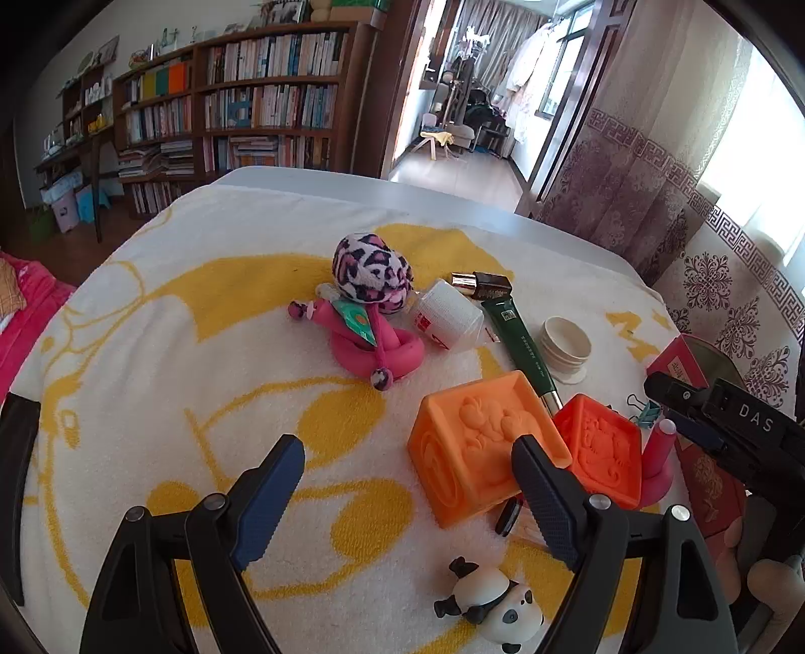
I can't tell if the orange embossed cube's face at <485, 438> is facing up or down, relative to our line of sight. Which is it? Up
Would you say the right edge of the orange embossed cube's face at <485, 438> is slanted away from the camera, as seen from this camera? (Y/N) Y
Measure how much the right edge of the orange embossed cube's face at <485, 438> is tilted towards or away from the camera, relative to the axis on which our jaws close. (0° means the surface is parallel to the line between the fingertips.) Away by 8 deg
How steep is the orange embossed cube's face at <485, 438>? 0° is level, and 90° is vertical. 4 deg
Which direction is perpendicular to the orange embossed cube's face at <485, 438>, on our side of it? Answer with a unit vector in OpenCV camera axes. x=0.14, y=-0.67, z=-0.72
